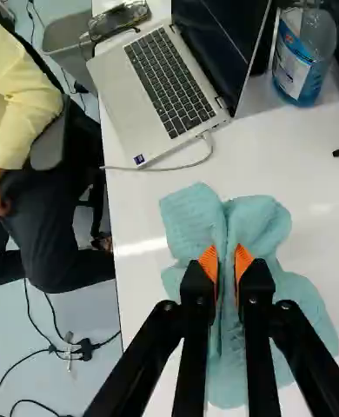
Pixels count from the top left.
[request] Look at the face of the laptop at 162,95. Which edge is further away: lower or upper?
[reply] Upper.
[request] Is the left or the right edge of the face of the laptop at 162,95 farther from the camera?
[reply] Left.
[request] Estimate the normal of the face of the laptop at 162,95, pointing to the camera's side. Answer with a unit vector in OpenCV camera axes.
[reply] (-0.35, -0.24, -0.90)
